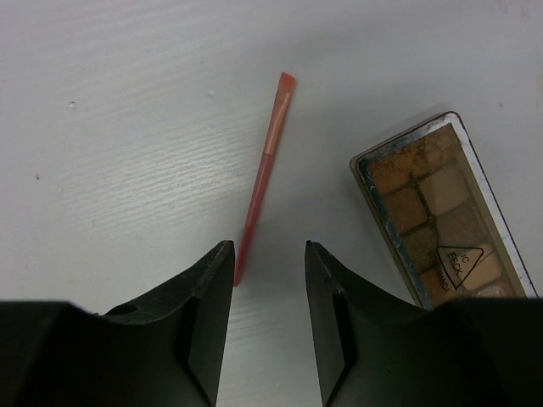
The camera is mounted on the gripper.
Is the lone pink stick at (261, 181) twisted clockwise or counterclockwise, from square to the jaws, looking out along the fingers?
CW
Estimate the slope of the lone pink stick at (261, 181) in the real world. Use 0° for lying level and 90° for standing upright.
0°
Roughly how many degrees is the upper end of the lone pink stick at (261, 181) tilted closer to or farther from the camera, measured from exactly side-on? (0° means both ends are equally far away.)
closer by 4°
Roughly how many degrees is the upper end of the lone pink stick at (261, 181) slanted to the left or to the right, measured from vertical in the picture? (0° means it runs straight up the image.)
right by 14°
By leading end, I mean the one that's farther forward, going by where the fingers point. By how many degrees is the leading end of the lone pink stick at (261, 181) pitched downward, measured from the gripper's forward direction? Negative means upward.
-48
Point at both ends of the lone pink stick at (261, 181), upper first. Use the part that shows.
(289, 73) and (234, 287)
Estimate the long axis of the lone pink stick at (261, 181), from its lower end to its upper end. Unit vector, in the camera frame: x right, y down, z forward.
(0.25, -0.96, -0.12)
